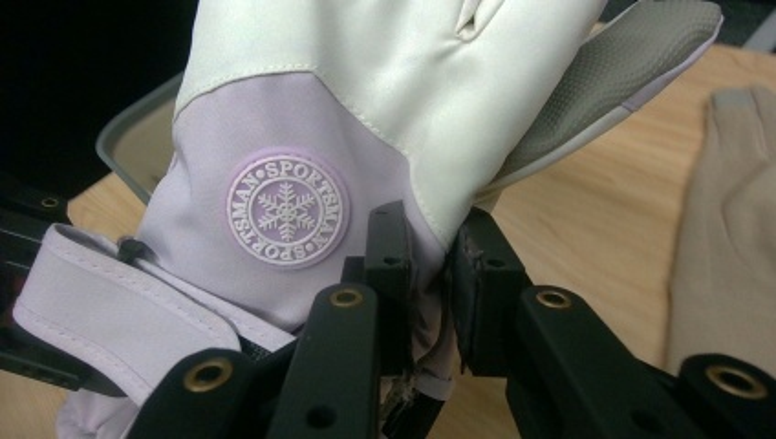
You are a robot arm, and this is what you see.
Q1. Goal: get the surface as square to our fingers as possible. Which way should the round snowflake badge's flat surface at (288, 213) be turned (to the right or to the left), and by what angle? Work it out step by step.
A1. Normal (right, down, forward): [-0.01, 0.18, -0.98]
Fingers: [-0.01, -0.31, 0.95]
Result: Turn it right by 1°

